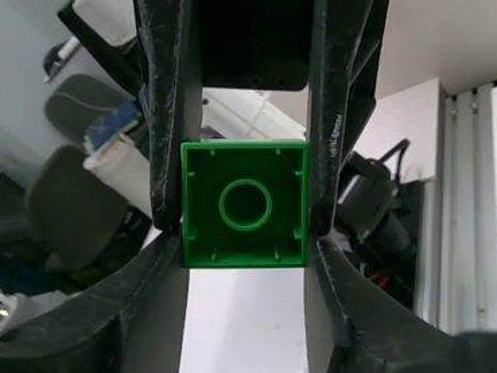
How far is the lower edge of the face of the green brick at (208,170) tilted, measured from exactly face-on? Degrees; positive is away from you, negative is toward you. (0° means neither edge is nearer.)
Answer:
10
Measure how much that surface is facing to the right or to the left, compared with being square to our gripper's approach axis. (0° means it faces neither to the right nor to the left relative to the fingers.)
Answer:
Right by 8°
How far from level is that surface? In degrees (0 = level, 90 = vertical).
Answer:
74°
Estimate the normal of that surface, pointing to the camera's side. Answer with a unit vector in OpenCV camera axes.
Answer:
x=0.06, y=0.21, z=-0.98
